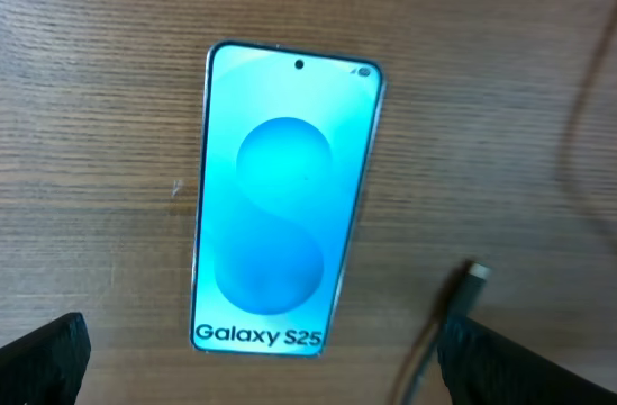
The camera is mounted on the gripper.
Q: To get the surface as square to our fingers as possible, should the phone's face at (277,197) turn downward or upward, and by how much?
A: turn it down by 7 degrees
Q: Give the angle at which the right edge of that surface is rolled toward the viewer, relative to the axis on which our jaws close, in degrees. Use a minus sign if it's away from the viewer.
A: -3
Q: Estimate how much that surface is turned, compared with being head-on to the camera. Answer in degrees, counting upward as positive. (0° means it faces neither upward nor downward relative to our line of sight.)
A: -19
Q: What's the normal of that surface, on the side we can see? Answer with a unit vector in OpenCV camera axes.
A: [0.16, 0.33, -0.93]
